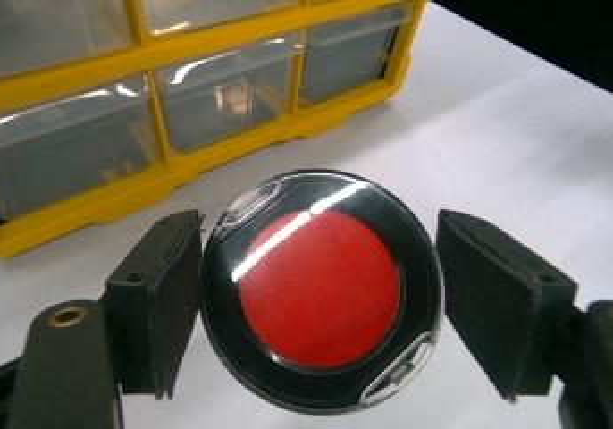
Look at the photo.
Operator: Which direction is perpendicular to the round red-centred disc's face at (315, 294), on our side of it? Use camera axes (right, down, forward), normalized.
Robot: (0.07, -0.33, -0.94)
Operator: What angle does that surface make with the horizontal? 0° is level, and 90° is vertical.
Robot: 20°.
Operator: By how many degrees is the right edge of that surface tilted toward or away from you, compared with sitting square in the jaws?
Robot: 0°.
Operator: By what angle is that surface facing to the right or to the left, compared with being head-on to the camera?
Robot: Right by 6°.
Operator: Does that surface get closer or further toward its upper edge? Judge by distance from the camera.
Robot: Further.
